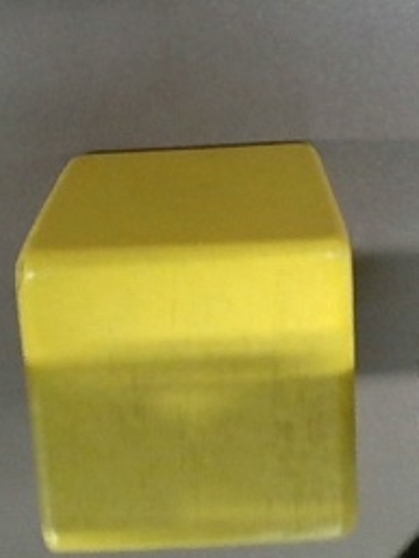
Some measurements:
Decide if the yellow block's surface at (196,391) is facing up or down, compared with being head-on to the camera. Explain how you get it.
Normal (right, down, forward): [-0.02, 0.40, -0.92]
Result: Down.
